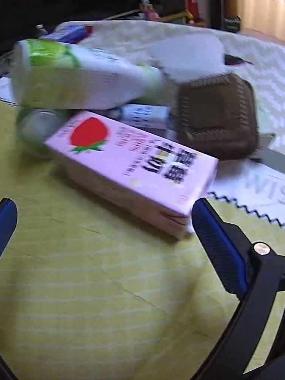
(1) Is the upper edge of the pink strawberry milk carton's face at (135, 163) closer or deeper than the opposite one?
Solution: Deeper
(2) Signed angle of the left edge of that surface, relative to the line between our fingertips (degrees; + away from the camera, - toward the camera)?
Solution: 12
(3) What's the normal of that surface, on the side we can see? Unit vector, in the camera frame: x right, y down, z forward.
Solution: x=-0.07, y=-0.50, z=-0.86
